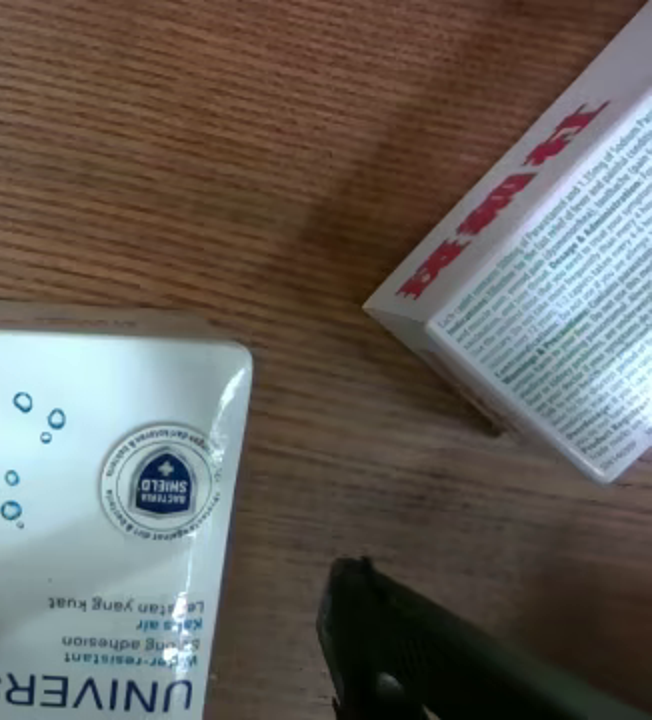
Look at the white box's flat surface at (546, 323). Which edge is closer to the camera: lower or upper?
The upper edge
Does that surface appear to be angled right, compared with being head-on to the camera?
Yes
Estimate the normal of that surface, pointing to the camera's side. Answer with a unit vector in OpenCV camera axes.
(0.36, 0.22, -0.91)
